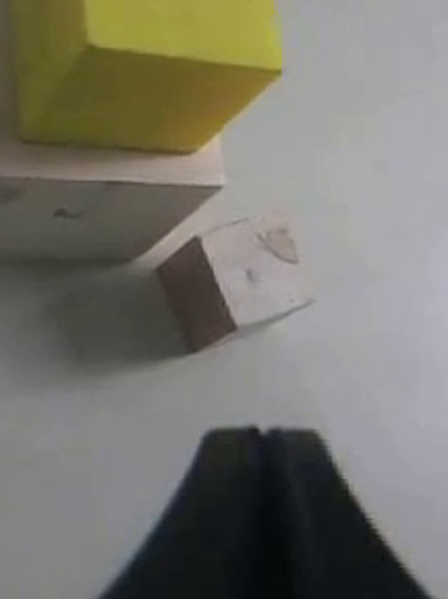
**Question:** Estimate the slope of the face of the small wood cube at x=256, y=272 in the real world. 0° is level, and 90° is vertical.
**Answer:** 0 deg

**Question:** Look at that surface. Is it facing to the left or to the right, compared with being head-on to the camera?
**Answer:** To the right

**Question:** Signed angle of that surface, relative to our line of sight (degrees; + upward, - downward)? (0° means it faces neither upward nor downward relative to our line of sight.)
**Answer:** 20

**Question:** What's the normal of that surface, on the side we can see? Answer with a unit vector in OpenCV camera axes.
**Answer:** [0.44, -0.28, -0.85]

